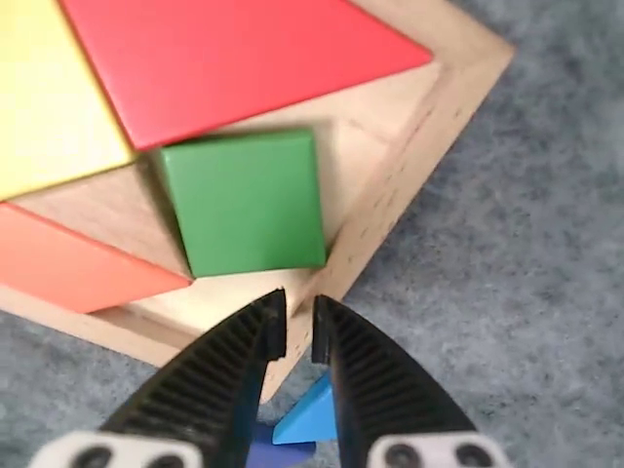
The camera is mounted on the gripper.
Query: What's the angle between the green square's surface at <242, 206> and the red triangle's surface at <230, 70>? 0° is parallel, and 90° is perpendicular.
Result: 3 deg
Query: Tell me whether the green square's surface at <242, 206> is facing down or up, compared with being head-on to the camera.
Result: Down
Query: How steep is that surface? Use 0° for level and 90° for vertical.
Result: 1 deg
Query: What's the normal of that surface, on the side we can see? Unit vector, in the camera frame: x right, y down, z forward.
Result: [0.00, 0.47, -0.88]
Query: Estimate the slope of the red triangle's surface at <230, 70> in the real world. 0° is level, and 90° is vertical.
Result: 2 deg
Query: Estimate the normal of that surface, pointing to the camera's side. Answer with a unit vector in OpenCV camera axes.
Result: [-0.05, 0.45, -0.89]
